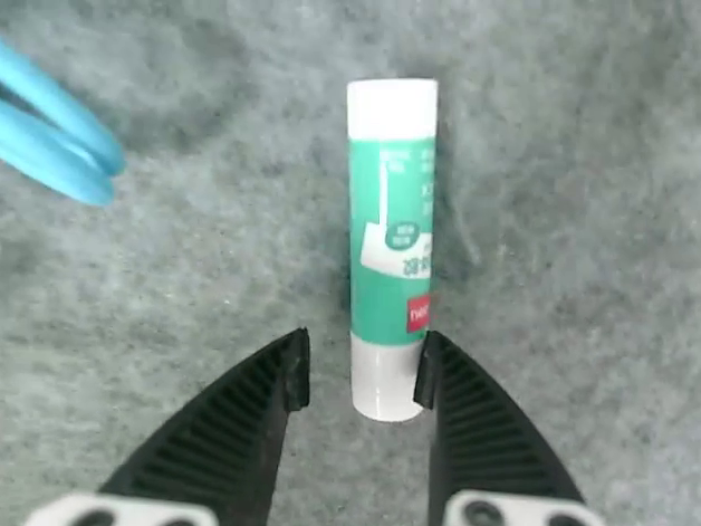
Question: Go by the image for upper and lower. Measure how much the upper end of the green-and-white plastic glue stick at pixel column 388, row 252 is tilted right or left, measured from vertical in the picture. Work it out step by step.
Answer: Ends: upper column 393, row 79; lower column 384, row 421
Result: 2 degrees right

